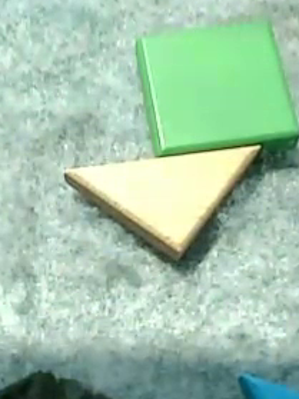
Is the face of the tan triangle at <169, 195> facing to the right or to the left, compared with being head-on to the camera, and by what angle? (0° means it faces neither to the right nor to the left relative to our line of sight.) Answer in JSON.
{"direction": "right", "degrees": 6}
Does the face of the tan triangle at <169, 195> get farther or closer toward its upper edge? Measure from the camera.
Farther
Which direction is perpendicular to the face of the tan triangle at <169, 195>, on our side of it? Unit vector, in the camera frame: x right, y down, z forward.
x=0.06, y=-0.40, z=-0.91
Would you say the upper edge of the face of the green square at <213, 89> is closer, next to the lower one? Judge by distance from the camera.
No
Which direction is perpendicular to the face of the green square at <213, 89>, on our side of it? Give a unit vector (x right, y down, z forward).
x=0.04, y=-0.39, z=-0.92
